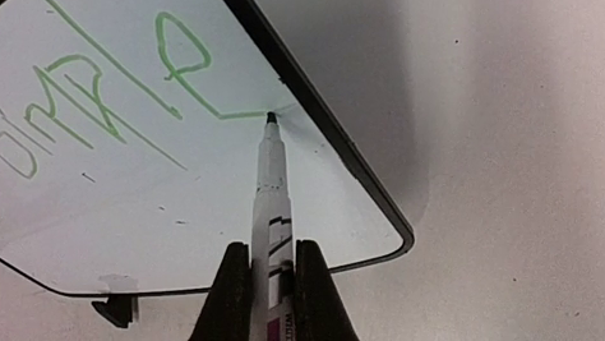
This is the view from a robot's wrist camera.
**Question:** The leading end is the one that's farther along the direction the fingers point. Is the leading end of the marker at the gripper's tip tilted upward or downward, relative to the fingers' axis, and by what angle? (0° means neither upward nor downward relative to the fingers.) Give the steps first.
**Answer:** Ends: upper (x=272, y=113); lower (x=273, y=340)
Axis, lower to upper (right, down, forward): (-0.06, -0.65, 0.76)
Fingers: (-0.05, -0.69, 0.72)
Result: downward by 4°

